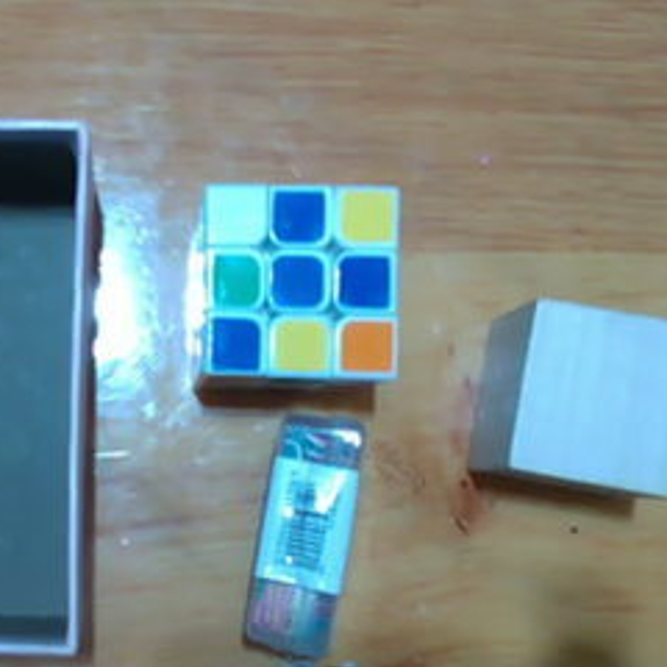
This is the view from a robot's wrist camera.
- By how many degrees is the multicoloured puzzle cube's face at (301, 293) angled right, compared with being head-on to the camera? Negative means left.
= 8
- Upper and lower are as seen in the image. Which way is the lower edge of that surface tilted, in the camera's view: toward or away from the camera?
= toward
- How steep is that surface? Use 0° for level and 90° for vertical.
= 1 deg
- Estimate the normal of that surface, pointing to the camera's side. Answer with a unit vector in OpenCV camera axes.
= (0.16, -0.13, -0.98)
